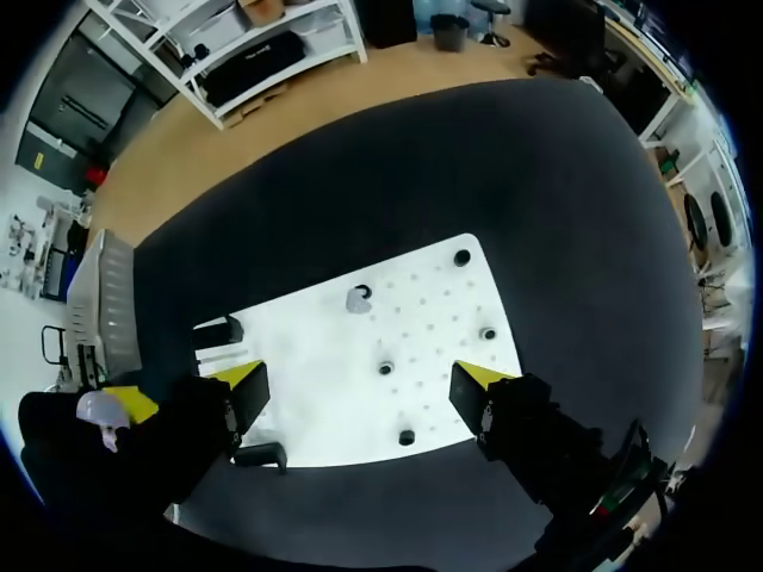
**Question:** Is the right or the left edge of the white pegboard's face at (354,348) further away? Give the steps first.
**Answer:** Normal (right, down, forward): x=-0.14, y=-0.16, z=-0.98
Result: left

